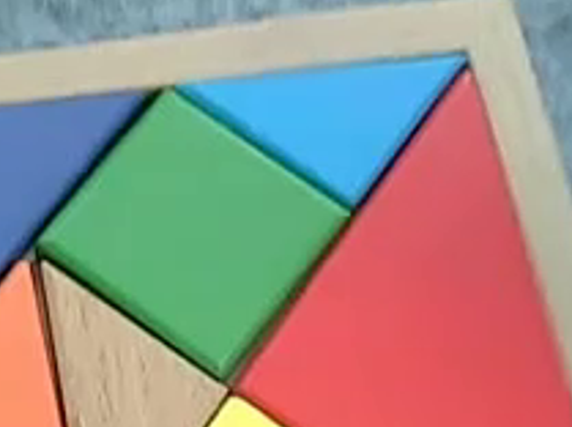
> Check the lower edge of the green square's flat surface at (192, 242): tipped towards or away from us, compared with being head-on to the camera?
towards
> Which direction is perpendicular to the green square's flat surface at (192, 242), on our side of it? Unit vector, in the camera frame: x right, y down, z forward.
(0.22, -0.39, -0.89)
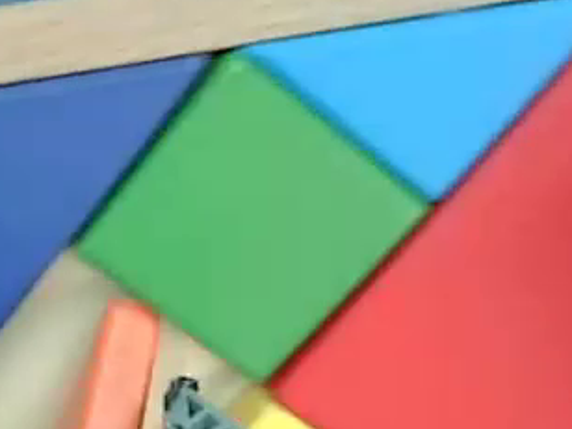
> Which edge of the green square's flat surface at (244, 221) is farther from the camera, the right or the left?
right
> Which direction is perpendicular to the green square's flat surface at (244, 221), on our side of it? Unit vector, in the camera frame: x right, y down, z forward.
(0.26, 0.24, -0.93)
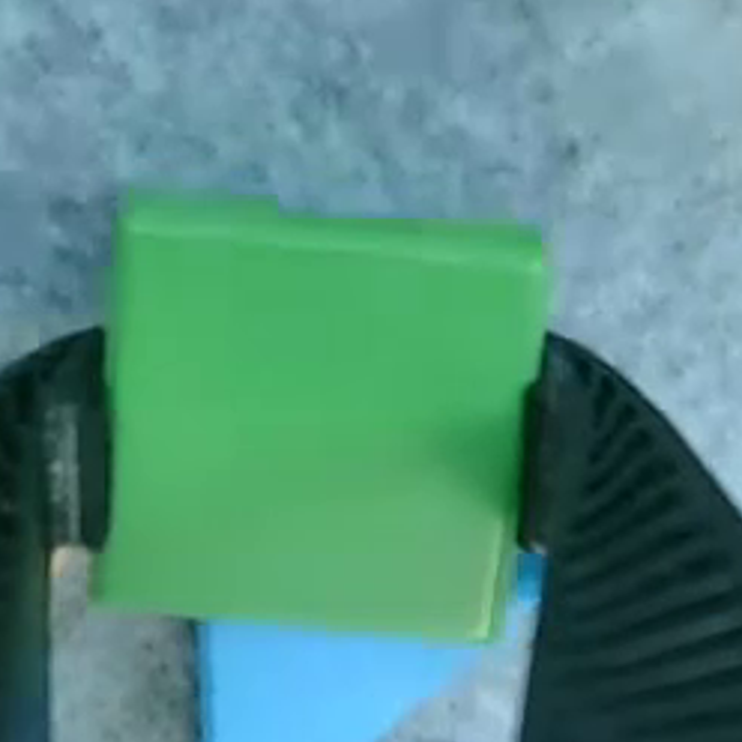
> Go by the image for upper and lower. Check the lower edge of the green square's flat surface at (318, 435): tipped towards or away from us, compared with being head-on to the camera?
away
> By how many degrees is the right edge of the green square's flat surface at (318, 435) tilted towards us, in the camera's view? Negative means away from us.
2
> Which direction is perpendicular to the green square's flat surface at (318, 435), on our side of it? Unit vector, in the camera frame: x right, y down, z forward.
(0.00, 0.35, -0.94)
